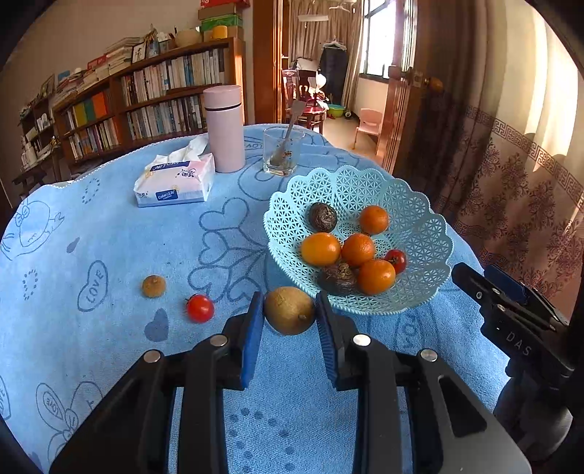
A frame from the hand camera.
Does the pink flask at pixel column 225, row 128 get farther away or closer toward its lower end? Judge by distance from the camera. Farther away
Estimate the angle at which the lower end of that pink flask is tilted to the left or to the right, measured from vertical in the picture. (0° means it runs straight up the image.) Right by 6°
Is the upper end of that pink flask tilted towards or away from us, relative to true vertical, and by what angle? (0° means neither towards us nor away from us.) Towards by 3°
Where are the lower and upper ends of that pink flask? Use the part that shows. column 231, row 172 and column 221, row 85
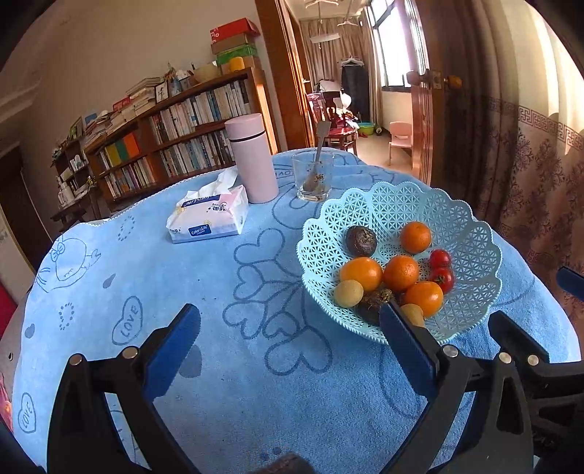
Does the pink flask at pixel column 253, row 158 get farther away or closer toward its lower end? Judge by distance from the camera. Farther away
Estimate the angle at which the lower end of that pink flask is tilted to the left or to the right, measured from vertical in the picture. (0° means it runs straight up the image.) Right by 17°
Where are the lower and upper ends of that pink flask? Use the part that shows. column 266, row 202 and column 240, row 115
